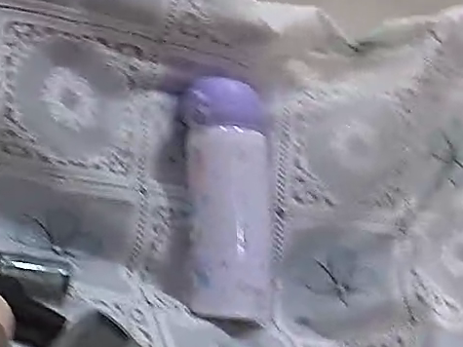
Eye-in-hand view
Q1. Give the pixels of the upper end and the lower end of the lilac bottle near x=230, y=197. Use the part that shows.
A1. x=222, y=77 and x=231, y=319

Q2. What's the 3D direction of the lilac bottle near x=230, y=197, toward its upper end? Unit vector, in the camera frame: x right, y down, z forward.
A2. (0.01, -0.99, 0.14)

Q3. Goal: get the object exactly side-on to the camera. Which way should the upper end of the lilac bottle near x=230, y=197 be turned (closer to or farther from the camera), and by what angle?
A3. Turn it 6 degrees closer to the camera.

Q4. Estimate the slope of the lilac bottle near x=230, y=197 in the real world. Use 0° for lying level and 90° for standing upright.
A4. 54 degrees.

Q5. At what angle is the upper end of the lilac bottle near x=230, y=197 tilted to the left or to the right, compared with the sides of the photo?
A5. 2 degrees to the left.

